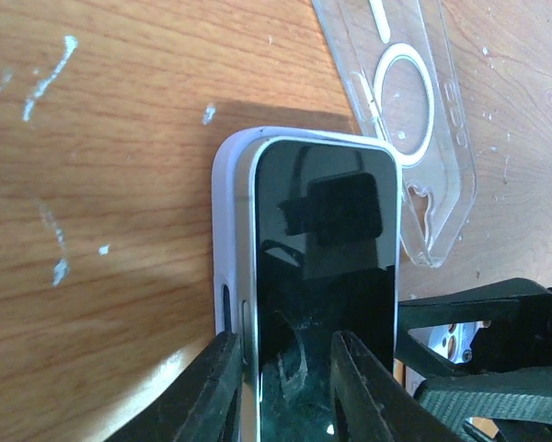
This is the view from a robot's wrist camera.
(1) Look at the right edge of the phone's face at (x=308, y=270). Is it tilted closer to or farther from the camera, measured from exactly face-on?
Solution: farther from the camera
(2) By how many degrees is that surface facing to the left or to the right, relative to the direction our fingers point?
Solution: to the right by 40°
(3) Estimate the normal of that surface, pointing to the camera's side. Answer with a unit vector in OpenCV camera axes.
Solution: [0.60, 0.05, -0.80]
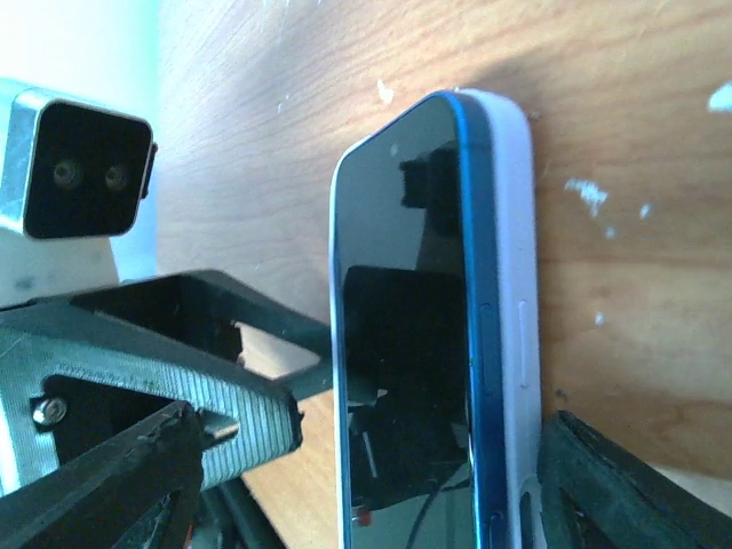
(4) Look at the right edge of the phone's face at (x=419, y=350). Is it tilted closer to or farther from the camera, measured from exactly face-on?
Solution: closer to the camera
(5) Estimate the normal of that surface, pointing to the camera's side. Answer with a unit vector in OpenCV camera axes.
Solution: [-0.87, 0.04, -0.49]
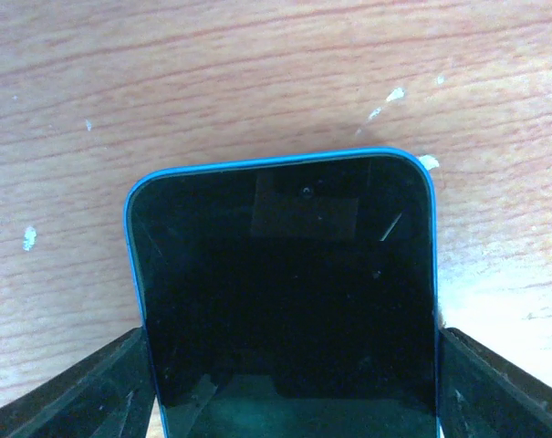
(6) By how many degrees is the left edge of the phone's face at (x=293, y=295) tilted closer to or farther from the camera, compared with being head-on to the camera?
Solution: farther from the camera by 1°
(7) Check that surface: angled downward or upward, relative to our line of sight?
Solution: downward
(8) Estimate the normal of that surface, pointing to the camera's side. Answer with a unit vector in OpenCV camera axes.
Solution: [-0.06, 0.18, -0.98]
